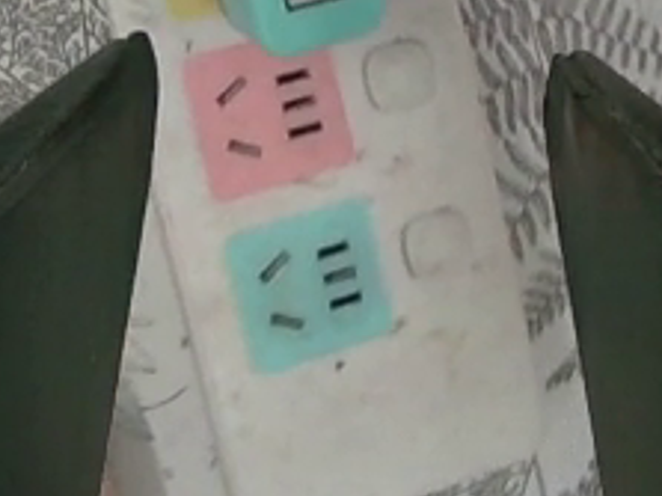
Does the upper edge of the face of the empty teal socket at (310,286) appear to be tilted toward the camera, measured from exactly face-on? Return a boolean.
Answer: True
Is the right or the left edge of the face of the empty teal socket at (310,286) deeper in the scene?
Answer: Right
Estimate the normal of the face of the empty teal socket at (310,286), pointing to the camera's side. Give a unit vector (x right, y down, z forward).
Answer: x=0.22, y=0.32, z=-0.92
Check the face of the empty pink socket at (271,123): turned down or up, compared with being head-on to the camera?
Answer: Down
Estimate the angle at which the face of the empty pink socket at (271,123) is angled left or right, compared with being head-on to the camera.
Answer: Right by 10°
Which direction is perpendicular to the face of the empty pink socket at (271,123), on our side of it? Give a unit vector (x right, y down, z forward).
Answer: x=0.22, y=0.32, z=-0.92
